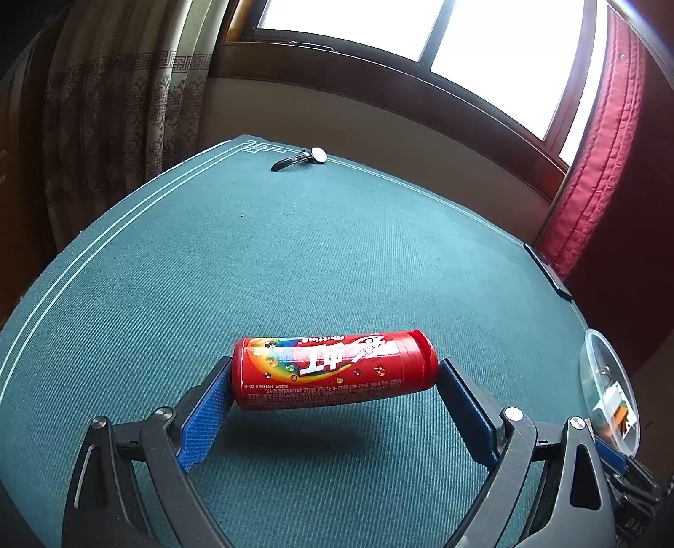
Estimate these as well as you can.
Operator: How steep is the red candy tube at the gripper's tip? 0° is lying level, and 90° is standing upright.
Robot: 9°
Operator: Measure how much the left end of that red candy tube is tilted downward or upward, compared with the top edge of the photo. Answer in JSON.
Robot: {"direction": "down", "degrees": 4}
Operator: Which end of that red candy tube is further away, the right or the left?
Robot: Right
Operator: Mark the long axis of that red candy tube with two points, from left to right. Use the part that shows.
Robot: 231,373 and 437,359
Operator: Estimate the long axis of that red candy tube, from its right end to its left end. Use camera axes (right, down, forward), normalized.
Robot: (-0.98, 0.00, -0.20)
